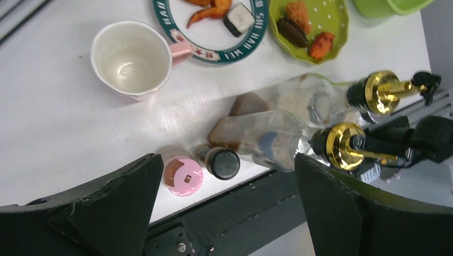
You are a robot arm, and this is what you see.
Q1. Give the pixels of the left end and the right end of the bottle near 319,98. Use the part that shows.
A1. 229,100 and 439,96

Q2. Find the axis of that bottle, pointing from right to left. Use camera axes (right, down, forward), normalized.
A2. x=-0.44, y=-0.10, z=0.89

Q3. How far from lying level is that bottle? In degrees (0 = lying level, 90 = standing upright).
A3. 83 degrees.

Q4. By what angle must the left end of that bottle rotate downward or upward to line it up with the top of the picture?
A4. Turn it up by 1 degree.

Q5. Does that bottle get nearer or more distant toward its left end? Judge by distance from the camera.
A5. More distant.

